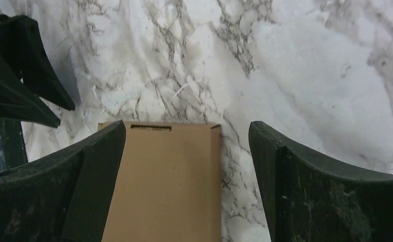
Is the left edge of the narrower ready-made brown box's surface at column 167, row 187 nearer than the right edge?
no
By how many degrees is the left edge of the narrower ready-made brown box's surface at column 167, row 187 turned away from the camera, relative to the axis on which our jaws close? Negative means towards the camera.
25
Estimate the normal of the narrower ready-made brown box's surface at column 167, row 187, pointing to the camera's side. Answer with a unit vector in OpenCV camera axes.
(-0.41, 0.07, -0.91)
